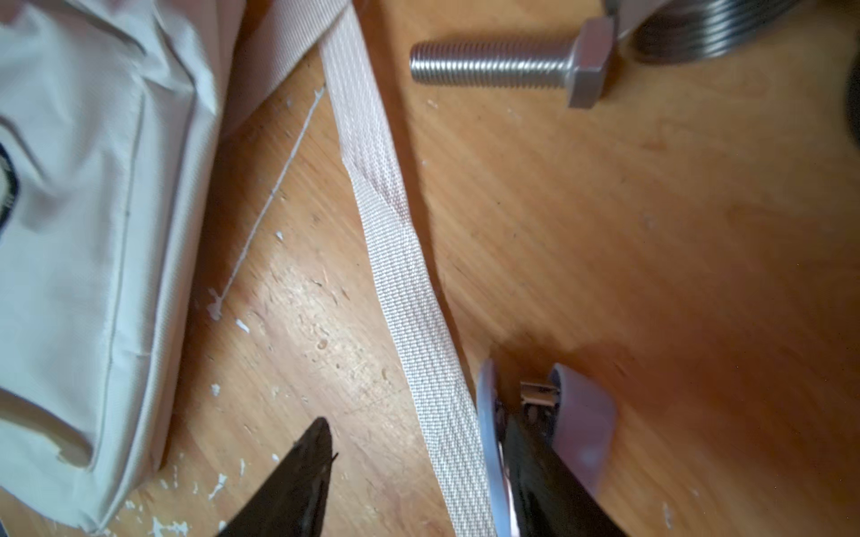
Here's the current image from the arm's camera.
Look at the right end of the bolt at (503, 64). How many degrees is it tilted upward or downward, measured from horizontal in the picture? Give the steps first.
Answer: Ends: right (608, 66); left (410, 63)
Result: 1° downward
